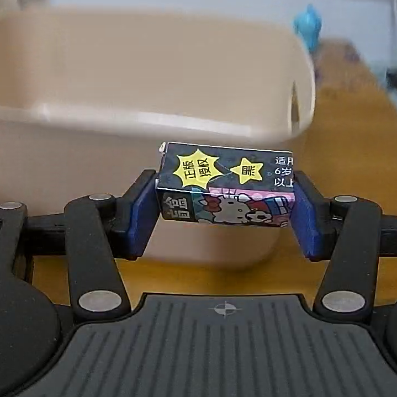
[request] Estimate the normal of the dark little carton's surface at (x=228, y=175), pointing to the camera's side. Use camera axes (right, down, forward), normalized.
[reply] x=-0.05, y=-0.59, z=-0.81
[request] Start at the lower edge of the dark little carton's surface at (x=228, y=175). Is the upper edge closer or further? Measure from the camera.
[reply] further
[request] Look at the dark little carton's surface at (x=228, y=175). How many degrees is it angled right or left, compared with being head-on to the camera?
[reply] 0°
